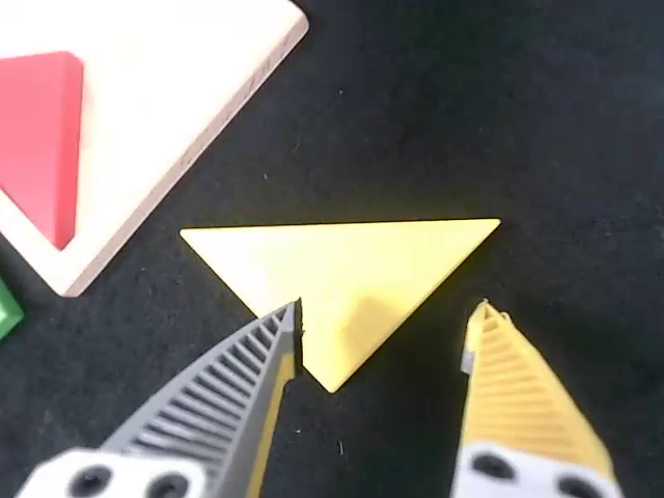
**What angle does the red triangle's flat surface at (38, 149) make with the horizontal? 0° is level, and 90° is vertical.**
1°

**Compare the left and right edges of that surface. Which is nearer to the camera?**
the right edge

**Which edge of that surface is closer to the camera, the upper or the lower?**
the lower edge

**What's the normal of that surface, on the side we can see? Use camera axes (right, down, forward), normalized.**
[-0.18, -0.13, -0.97]

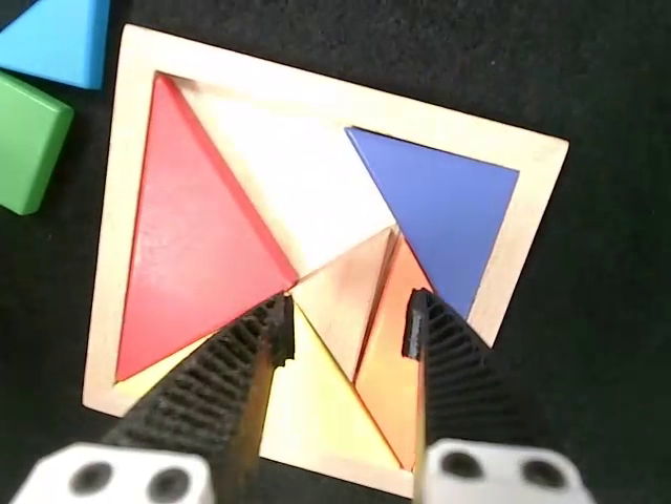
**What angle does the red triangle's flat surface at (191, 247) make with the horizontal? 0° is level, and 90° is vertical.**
1°

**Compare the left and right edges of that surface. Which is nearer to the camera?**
the right edge

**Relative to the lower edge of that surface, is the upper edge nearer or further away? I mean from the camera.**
nearer

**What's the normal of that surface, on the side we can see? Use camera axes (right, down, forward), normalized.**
[-0.09, 0.26, -0.96]

